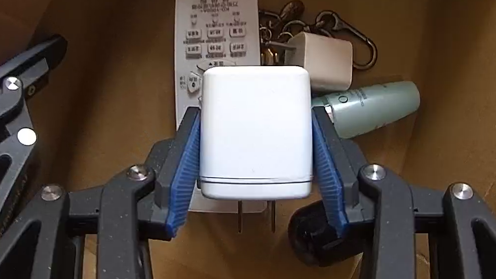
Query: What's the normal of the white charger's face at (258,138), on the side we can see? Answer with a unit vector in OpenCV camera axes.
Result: [-0.08, -0.08, -0.99]
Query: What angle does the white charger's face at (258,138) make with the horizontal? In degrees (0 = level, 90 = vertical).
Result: 7 degrees
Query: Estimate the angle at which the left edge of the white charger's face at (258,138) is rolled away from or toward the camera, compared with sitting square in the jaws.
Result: away by 3 degrees
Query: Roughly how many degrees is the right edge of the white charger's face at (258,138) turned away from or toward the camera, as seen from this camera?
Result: toward by 2 degrees
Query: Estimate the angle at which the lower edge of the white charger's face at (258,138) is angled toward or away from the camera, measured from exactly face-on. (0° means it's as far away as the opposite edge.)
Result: toward by 5 degrees
